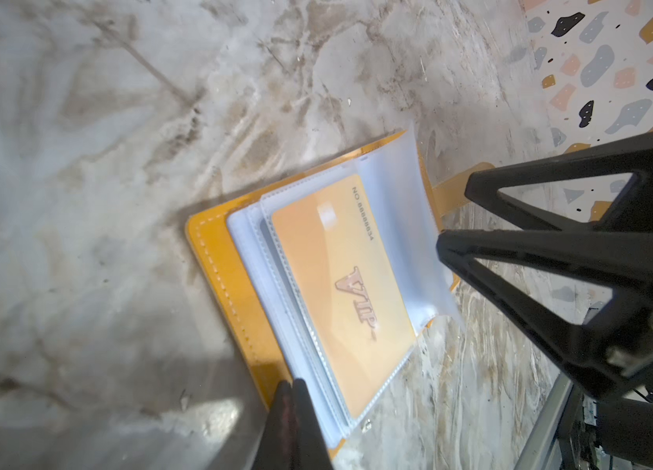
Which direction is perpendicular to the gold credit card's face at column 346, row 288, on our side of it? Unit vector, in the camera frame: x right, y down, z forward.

(0.67, -0.14, -0.73)

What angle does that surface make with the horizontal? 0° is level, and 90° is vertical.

2 degrees

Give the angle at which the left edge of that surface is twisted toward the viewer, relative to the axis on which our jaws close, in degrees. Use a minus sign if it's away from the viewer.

34

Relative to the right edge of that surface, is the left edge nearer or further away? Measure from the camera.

nearer

